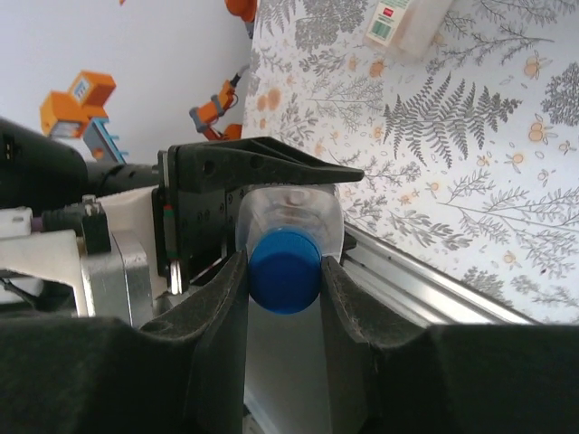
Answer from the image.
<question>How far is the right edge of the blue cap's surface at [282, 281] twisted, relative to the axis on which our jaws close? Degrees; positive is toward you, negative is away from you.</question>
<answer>1</answer>
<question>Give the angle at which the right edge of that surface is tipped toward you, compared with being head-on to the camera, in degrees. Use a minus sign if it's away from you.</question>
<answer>3</answer>
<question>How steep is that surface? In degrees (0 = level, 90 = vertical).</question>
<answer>52 degrees</answer>
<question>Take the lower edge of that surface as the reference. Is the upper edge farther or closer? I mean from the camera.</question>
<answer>closer</answer>
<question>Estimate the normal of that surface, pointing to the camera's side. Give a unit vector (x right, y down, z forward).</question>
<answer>[-0.03, 0.27, -0.96]</answer>
